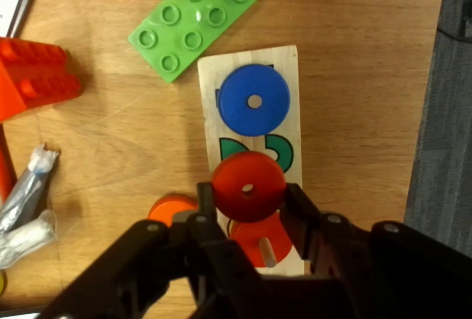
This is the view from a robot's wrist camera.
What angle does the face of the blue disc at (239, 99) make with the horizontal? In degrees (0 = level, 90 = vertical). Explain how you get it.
Normal (right, down, forward): (0.11, 0.30, -0.95)
Up: (0.11, 0.27, -0.96)
Result: 2 deg
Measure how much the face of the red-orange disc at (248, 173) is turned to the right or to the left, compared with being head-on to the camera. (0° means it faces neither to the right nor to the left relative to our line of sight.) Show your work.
Normal (right, down, forward): (0.12, 0.09, -0.99)
Result: to the right by 9 deg
